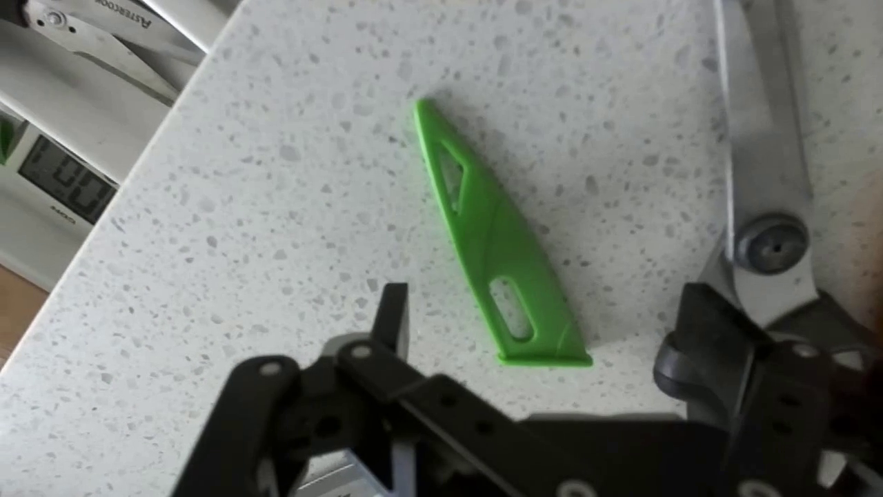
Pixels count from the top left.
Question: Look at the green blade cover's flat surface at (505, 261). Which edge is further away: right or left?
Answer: Right.

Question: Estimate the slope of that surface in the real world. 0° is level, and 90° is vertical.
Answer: 10°.

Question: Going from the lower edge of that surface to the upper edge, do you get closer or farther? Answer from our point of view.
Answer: Closer.

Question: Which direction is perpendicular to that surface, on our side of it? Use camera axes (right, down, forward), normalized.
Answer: x=0.11, y=0.38, z=-0.92

